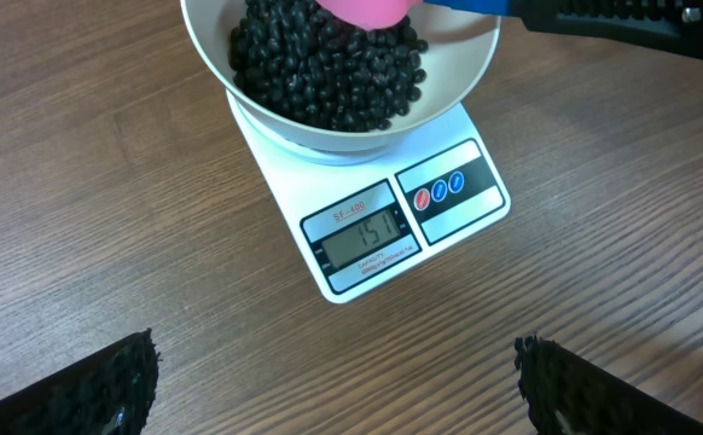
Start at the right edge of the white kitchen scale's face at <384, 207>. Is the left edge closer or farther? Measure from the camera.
closer
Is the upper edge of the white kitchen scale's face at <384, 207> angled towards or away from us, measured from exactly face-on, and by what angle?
7 degrees away
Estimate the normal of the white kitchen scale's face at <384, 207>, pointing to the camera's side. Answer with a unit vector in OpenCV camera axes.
x=0.16, y=-0.10, z=-0.98
